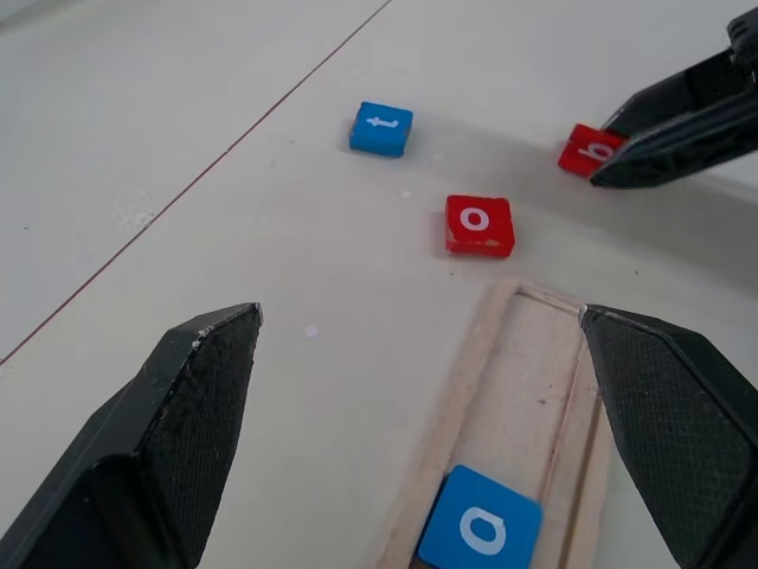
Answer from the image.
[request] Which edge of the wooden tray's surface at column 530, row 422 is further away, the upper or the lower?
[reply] The upper edge
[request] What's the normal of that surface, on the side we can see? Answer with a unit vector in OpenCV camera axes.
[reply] [0.05, -0.58, -0.81]
